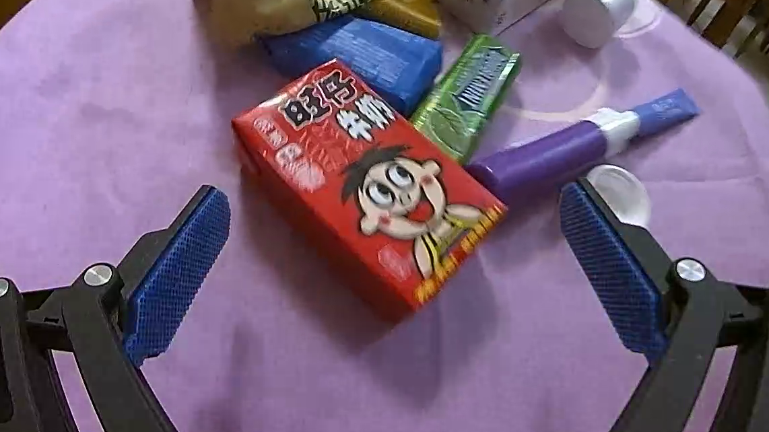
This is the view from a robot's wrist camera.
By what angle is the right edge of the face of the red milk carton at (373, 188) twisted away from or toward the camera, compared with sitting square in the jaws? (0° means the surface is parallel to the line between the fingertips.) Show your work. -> Normal (right, down, forward): [0.16, -0.35, -0.92]
Line between the fingertips: [1.00, 0.01, -0.01]
Result: away by 10°
